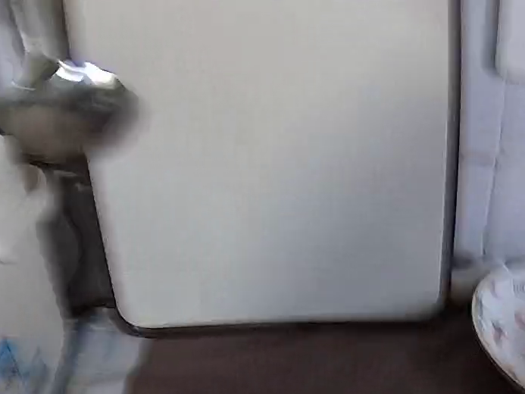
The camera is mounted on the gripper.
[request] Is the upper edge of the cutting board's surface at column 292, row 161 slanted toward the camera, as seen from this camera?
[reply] Yes.
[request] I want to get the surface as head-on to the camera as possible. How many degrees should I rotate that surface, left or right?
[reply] 0 deg.
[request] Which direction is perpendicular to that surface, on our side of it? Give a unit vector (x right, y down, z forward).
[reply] x=-0.04, y=0.27, z=-0.96
